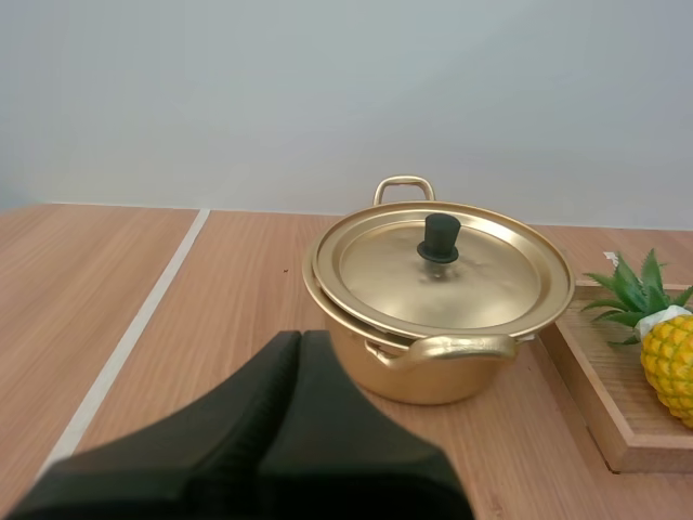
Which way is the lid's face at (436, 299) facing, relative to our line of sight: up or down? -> Up.
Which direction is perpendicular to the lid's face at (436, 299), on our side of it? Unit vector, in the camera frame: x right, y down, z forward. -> (0.00, -0.83, -0.56)
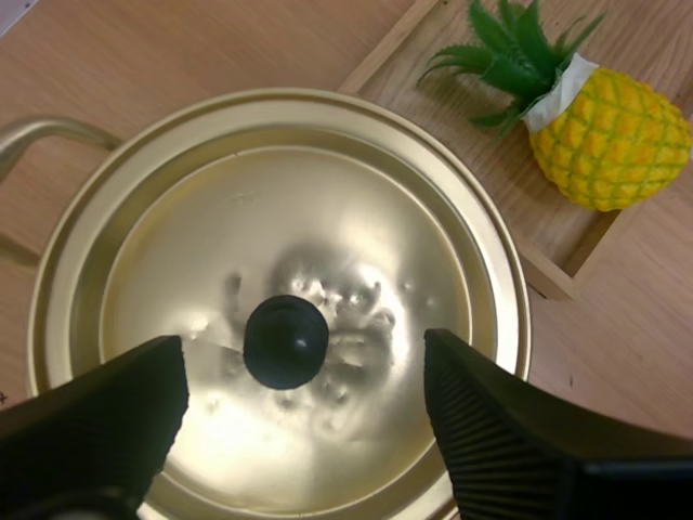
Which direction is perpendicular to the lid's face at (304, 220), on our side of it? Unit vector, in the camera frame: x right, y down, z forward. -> (0.08, -0.05, -1.00)
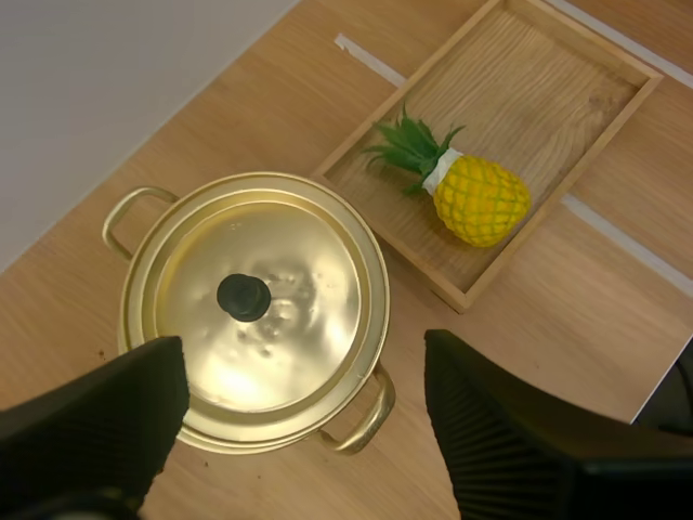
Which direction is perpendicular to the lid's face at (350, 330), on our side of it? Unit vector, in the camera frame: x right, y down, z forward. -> (-0.09, -0.22, -0.97)
